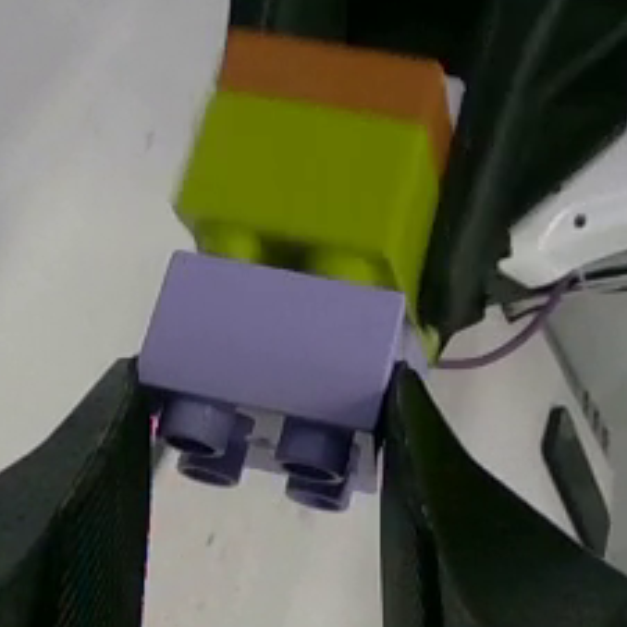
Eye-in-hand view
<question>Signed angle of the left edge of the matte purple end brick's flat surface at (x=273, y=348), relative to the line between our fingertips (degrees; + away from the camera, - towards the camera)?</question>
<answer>2</answer>
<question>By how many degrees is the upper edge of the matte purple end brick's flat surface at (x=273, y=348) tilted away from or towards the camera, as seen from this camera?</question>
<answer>Away from the camera by 19 deg.</answer>
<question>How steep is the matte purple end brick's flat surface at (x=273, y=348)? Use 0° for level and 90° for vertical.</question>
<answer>60 deg.</answer>
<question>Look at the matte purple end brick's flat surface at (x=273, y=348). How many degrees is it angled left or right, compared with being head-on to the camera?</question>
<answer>Left by 4 deg.</answer>
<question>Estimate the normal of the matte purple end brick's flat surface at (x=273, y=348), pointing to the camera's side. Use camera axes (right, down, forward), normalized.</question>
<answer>x=-0.04, y=-0.35, z=-0.94</answer>
